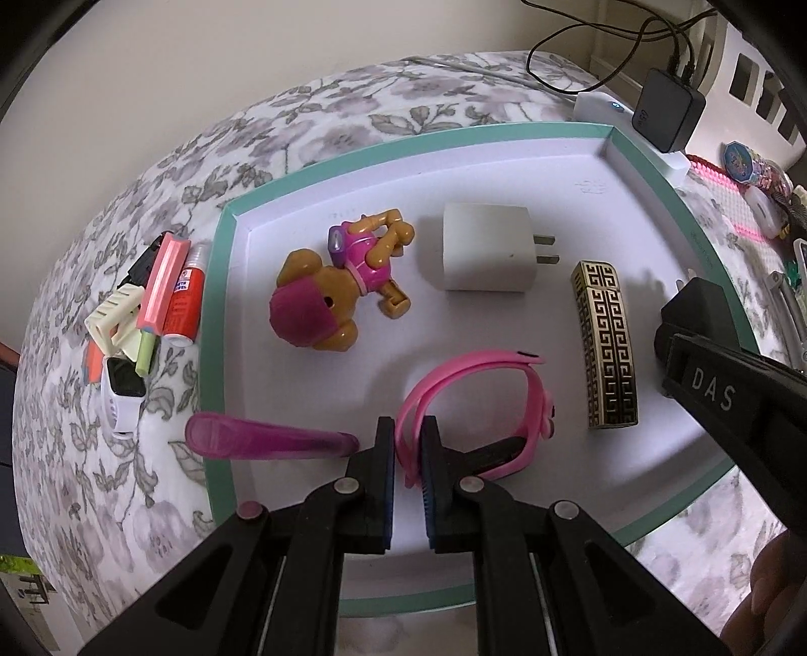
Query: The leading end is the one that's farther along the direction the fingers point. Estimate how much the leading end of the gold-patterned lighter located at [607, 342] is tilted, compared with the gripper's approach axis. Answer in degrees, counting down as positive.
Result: -56
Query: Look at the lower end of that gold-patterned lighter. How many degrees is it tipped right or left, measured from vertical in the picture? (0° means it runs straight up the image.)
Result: 8° right
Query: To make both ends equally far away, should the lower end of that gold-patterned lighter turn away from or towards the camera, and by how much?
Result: turn it 19° away from the camera
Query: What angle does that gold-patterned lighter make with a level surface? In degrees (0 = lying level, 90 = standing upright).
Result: 0°
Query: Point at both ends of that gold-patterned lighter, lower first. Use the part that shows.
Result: [614, 427] and [590, 259]
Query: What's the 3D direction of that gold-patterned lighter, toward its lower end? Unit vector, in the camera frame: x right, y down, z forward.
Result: [-0.07, 0.93, -0.37]
